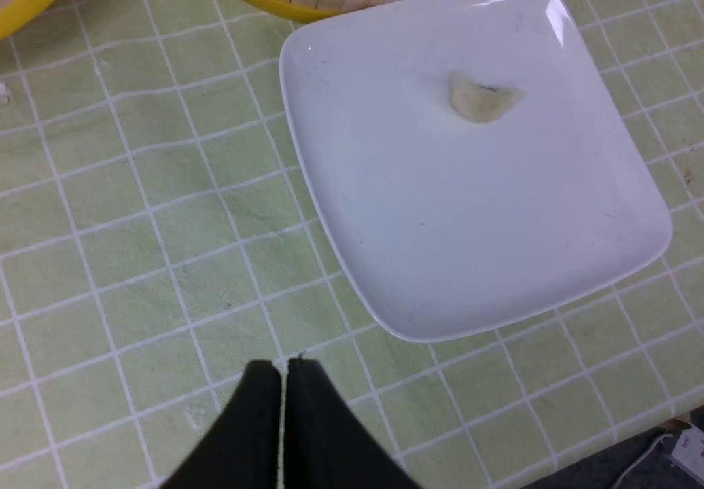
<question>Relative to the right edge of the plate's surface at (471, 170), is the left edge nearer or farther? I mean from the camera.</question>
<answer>nearer</answer>
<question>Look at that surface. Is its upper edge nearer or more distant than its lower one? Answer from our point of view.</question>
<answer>more distant</answer>
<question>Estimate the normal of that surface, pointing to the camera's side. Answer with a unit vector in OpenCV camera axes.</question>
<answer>x=0.27, y=-0.24, z=-0.93</answer>
